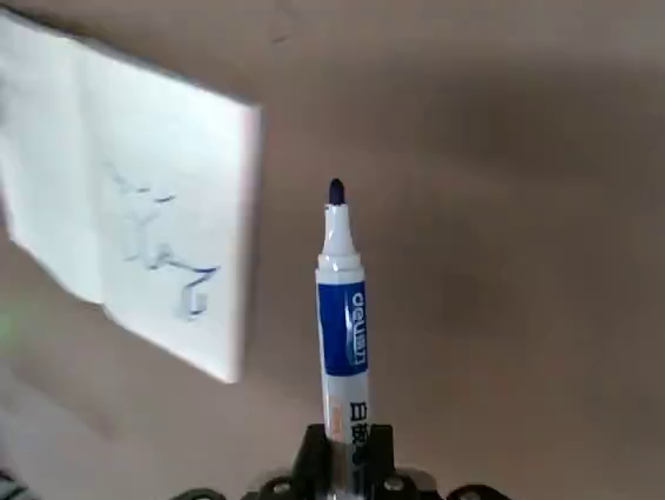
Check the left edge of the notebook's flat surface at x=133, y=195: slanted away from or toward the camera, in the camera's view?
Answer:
away
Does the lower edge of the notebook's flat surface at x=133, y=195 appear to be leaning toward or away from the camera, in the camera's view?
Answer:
away
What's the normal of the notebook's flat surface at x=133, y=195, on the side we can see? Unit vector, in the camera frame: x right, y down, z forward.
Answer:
x=-0.53, y=0.32, z=-0.79
